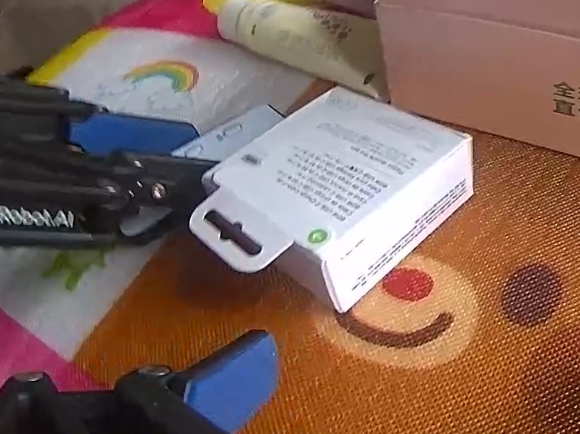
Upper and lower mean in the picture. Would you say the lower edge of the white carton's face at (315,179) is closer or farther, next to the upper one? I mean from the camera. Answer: Closer.
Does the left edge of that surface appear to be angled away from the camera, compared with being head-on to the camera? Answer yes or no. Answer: Yes.
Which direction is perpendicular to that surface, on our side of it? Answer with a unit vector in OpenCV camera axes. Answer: (-0.25, -0.72, -0.65)
